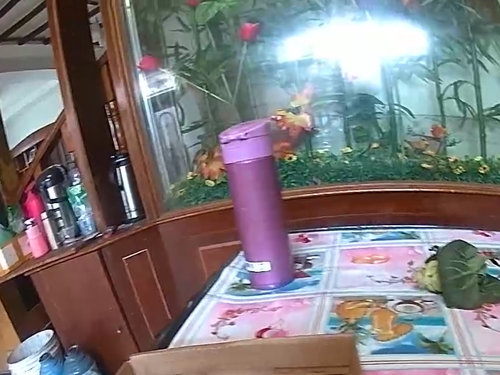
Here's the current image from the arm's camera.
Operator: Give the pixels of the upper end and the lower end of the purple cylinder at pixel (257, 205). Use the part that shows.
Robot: (243, 122) and (272, 288)
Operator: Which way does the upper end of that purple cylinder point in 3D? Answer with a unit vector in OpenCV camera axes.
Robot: [-0.18, -0.98, -0.11]
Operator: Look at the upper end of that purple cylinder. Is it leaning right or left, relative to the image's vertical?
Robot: left
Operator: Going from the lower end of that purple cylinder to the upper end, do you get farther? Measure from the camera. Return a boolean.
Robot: false
